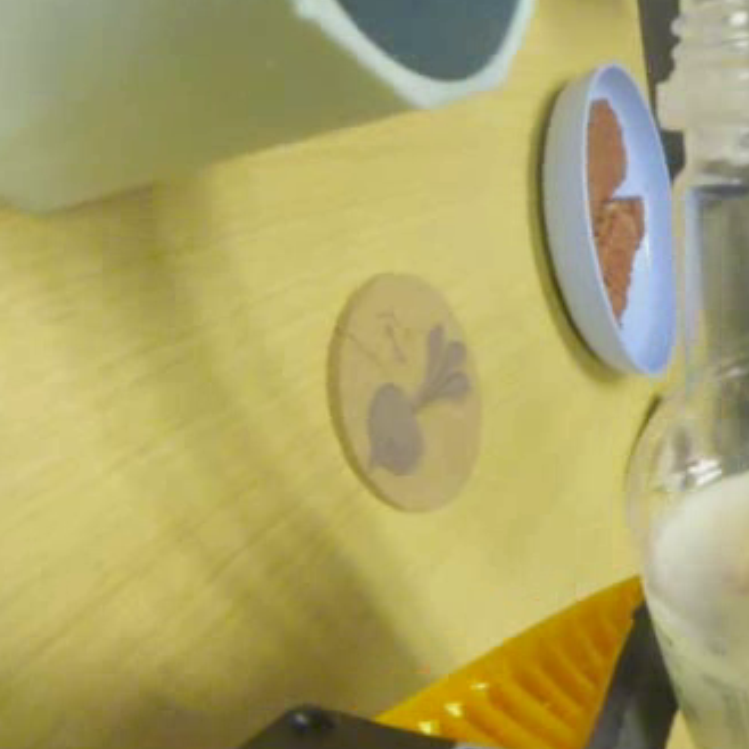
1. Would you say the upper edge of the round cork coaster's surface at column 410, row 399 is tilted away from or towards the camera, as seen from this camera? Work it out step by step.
Normal (right, down, forward): x=0.81, y=-0.13, z=-0.57
Result: Away.
